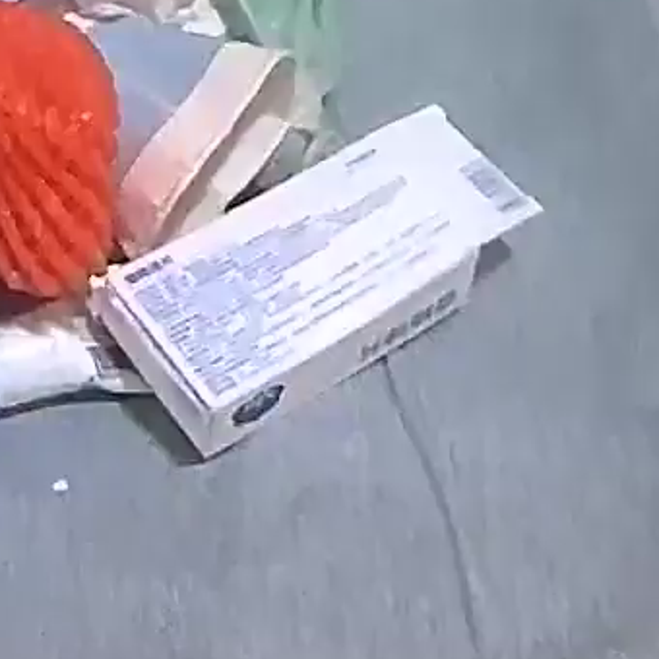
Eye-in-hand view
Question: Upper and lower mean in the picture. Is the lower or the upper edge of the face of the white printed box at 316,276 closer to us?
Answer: the lower edge

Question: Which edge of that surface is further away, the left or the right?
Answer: the right edge

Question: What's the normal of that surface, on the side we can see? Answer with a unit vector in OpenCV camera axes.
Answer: [0.15, -0.47, -0.87]

